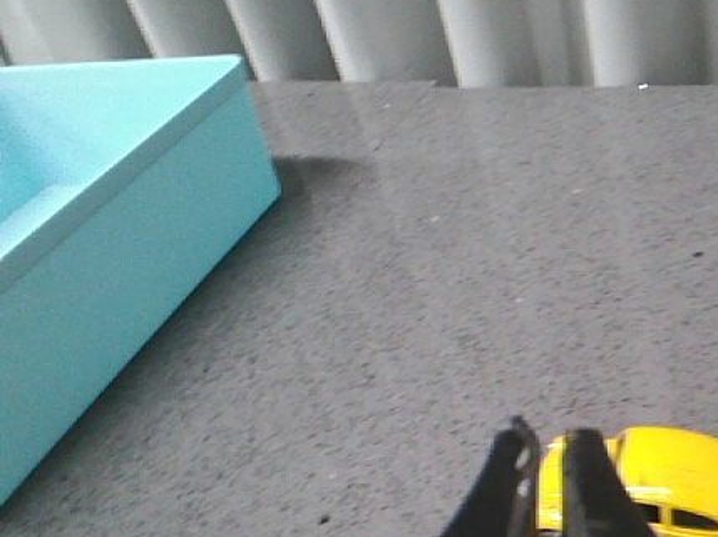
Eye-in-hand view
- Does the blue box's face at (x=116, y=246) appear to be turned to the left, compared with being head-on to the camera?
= no
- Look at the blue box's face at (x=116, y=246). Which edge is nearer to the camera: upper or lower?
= the upper edge
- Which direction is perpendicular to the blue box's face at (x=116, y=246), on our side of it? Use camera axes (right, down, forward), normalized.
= x=0.88, y=0.11, z=-0.47
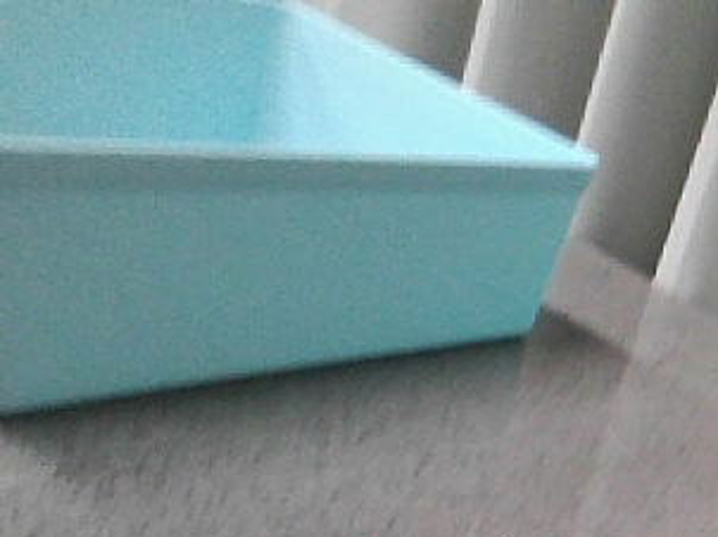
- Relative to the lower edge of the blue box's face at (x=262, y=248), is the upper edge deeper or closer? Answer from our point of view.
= closer
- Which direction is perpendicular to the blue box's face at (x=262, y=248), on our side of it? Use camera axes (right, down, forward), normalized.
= x=0.63, y=0.47, z=-0.61
